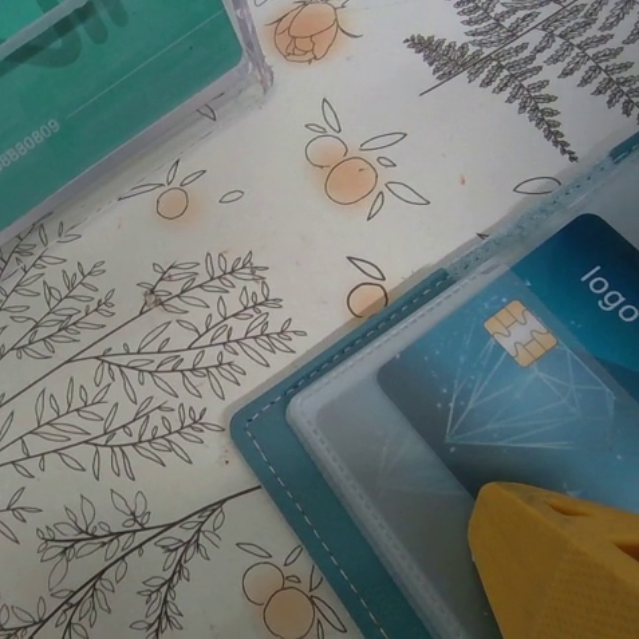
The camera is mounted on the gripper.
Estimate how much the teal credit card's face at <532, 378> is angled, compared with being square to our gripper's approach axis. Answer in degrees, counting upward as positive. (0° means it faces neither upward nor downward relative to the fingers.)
40
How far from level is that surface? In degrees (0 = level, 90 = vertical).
5 deg
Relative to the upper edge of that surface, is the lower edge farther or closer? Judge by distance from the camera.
Closer
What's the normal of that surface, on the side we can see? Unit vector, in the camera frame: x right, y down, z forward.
[-0.02, -0.24, -0.97]
